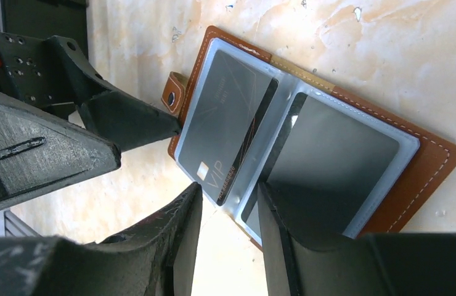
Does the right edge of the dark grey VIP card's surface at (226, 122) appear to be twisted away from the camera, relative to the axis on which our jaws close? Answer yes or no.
no
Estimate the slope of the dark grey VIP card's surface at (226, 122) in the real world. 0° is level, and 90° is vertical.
1 degree
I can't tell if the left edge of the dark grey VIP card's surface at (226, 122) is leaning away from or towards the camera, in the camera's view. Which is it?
away
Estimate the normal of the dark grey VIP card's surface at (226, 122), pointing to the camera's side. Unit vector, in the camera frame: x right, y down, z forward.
(-0.67, 0.05, -0.74)
